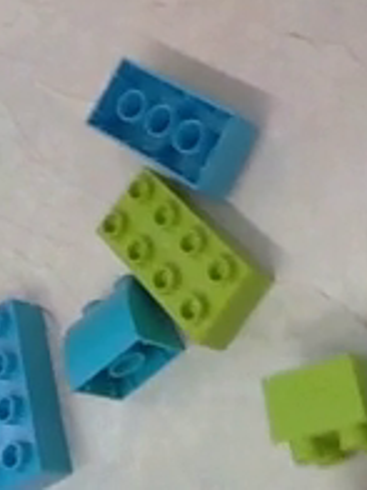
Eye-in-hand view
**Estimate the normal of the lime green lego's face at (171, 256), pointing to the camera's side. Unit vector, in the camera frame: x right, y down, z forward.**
x=-0.50, y=-0.20, z=-0.84

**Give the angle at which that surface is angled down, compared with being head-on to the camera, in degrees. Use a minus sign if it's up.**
-13

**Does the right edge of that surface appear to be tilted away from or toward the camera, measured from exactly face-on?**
Toward the camera.

